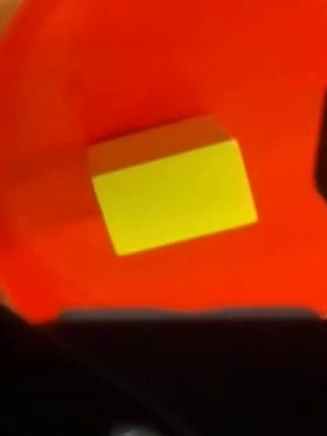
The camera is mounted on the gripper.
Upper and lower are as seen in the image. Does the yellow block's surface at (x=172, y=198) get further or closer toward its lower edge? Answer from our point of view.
further
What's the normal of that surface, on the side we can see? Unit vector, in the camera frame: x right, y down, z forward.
x=0.17, y=0.55, z=-0.82
